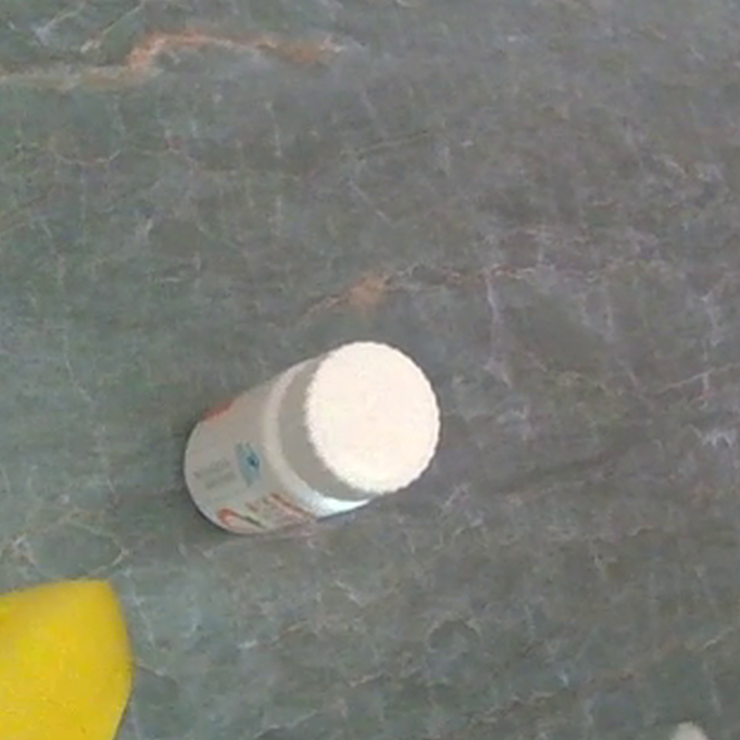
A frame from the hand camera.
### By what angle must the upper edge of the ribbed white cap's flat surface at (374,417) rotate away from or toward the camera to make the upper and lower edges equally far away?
turn it toward the camera by 14°

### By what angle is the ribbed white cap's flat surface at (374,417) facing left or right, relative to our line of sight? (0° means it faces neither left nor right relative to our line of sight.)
right by 31°

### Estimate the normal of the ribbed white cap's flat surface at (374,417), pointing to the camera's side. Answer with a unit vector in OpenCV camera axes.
(0.50, -0.25, -0.83)

